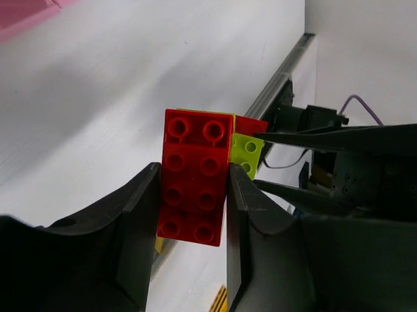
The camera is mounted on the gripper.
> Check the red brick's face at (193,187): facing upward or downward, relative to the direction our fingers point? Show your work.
Normal (right, down, forward): [-0.09, 0.18, -0.98]
Fingers: [-0.01, -0.81, 0.59]
Result: up
